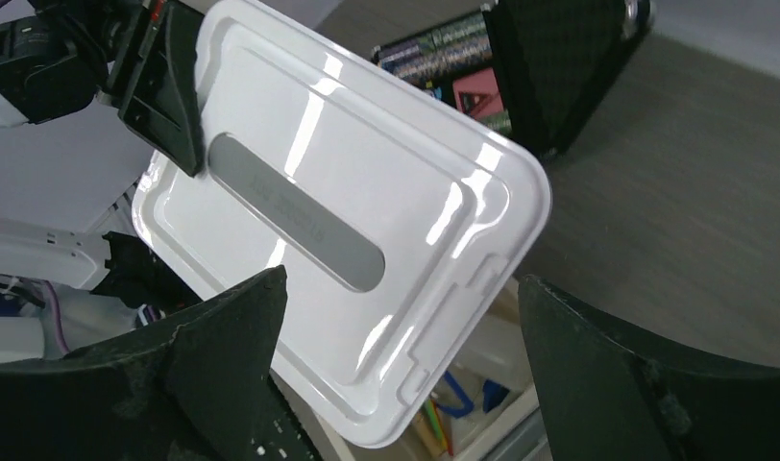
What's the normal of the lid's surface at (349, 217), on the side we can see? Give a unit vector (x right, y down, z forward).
(-0.45, 0.04, -0.89)

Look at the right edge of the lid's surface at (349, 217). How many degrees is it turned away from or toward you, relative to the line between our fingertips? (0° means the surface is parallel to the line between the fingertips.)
24 deg toward me.

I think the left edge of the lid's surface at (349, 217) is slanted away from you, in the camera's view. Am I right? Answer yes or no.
Yes.

